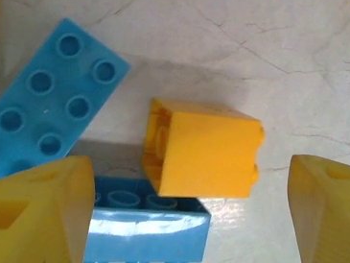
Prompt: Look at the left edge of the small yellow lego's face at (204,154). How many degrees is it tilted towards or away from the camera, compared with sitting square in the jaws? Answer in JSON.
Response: {"direction": "towards", "degrees": 19}

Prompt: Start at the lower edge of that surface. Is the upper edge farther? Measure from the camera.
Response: Nope.

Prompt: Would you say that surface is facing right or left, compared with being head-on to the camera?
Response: Right.

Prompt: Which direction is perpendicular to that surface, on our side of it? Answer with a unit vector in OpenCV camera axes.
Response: x=0.30, y=0.24, z=-0.92

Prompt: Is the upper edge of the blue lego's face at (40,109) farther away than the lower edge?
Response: Nope.

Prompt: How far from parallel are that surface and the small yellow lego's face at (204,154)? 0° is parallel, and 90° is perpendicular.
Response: 2°.

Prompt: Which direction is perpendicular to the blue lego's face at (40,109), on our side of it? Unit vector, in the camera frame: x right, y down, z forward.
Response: x=0.32, y=0.21, z=-0.92

